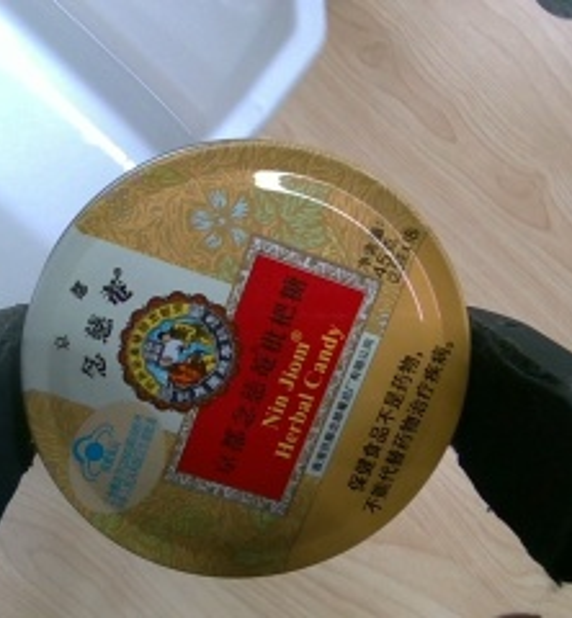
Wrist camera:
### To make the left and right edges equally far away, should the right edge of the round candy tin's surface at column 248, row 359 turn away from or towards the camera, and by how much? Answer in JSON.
{"turn": "towards", "degrees": 7}

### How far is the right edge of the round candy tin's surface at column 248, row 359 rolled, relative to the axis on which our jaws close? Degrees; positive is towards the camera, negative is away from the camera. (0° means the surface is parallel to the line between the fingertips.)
-1

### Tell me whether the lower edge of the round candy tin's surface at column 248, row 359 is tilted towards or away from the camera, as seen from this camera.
away

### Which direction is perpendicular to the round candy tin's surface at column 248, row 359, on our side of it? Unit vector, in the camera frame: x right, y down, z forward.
[0.18, 0.18, -0.97]

